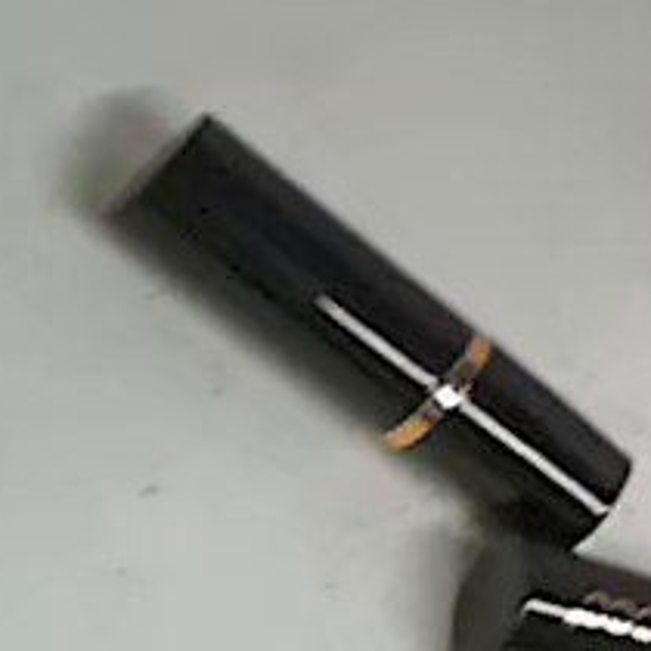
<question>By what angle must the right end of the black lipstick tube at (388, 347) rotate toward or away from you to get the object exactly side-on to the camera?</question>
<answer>turn it 11 degrees toward me</answer>
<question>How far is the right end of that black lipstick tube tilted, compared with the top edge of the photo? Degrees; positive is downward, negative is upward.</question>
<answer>39</answer>
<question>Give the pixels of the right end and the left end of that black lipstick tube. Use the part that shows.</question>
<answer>(601, 521) and (158, 158)</answer>
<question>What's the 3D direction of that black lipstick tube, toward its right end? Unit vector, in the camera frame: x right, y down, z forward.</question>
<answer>[0.74, 0.65, 0.16]</answer>
